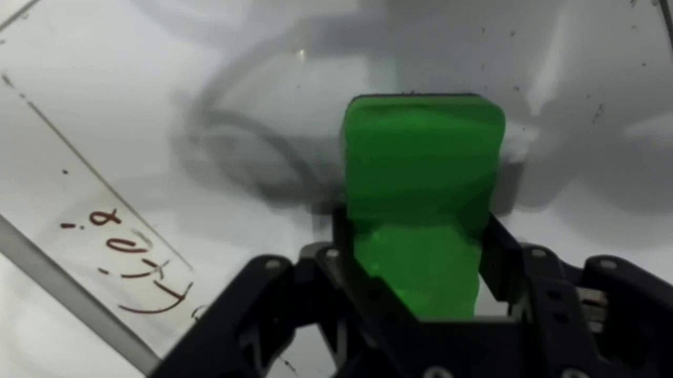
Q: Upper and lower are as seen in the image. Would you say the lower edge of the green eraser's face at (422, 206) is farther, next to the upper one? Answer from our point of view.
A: Yes.
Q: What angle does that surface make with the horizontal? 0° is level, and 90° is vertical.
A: 2°.
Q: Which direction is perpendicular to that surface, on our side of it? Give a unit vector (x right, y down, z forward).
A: x=-0.02, y=0.38, z=-0.93
